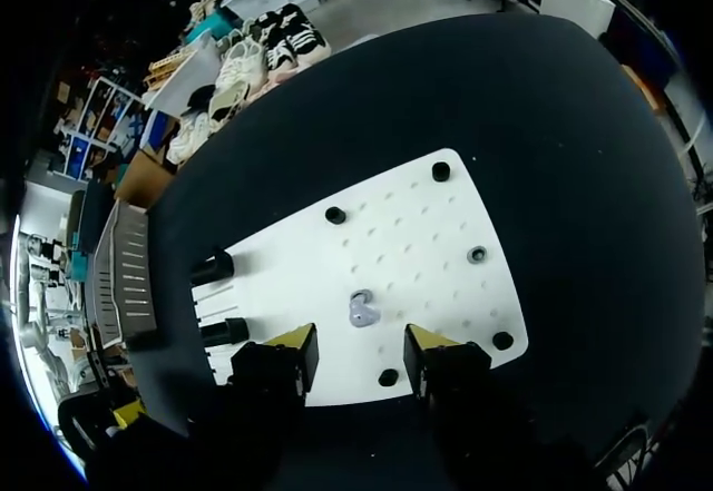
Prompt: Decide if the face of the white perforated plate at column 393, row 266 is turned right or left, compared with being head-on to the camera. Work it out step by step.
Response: Normal (right, down, forward): (-0.32, -0.12, -0.94)
Result: Left.

